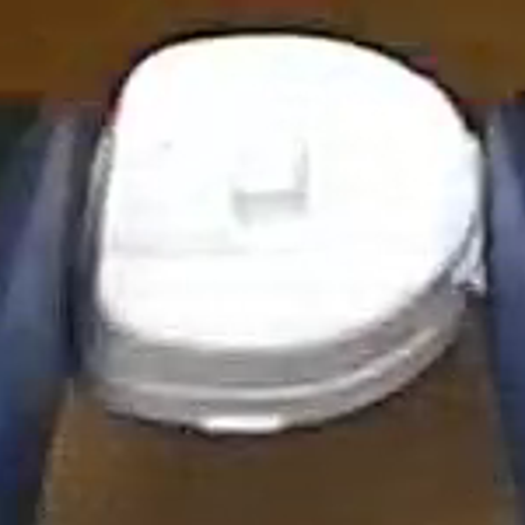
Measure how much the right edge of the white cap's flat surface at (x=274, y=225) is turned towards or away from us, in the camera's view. towards us by 2 degrees
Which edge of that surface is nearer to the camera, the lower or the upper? the lower edge
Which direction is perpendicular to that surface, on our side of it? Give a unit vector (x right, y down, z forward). x=-0.03, y=-0.60, z=-0.80
